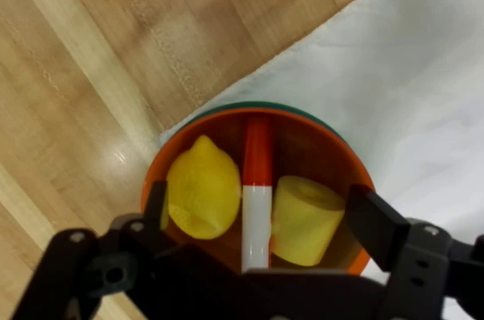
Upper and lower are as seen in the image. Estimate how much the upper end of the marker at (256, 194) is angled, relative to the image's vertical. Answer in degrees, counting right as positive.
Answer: 2
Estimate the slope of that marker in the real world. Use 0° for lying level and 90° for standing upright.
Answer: 24 deg
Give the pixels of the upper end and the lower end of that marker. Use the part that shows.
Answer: (258, 120) and (253, 272)
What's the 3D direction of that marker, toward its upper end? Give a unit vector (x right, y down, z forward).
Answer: x=0.04, y=-1.00, z=0.03
